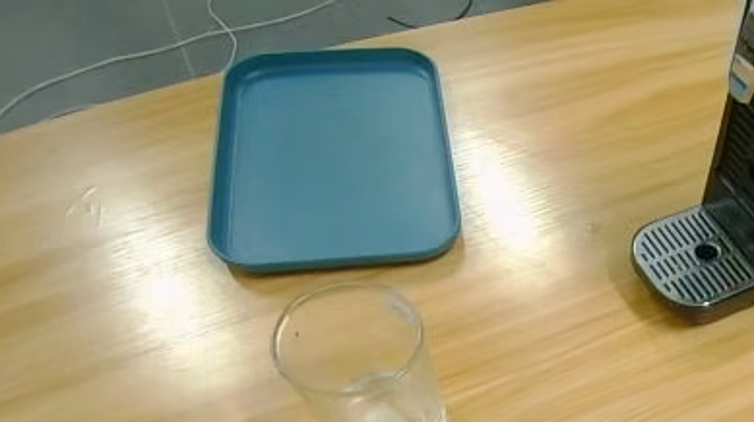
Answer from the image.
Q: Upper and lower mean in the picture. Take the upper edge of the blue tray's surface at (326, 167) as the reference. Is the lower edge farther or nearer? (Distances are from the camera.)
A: Nearer.
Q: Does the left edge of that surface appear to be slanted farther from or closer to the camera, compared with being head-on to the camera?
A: Farther from the camera.
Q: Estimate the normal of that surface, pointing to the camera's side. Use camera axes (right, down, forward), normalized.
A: [-0.19, -0.74, -0.64]
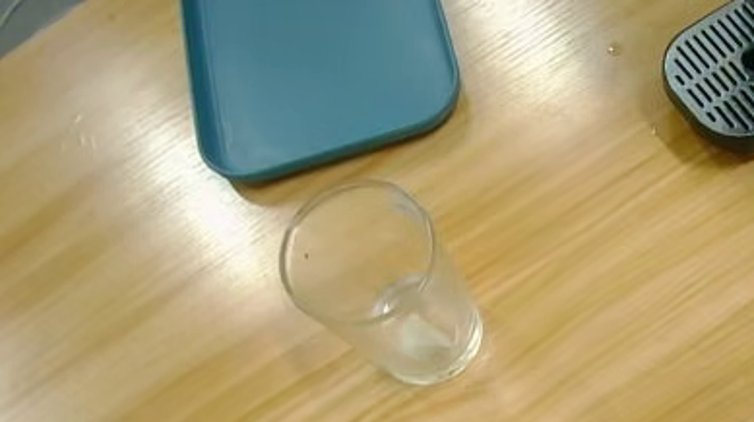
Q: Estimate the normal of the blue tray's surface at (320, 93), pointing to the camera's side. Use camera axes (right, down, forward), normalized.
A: [-0.39, -0.55, -0.74]
